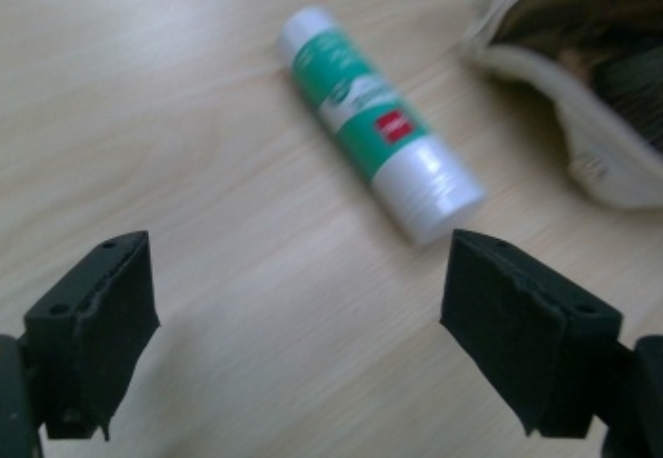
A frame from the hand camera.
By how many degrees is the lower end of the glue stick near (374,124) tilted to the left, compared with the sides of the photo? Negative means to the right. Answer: -39
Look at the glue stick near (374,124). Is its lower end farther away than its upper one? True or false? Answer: false
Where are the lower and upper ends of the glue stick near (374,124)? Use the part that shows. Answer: (457,227) and (289,21)
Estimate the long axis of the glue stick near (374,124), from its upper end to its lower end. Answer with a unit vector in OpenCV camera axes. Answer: x=0.52, y=0.80, z=-0.31
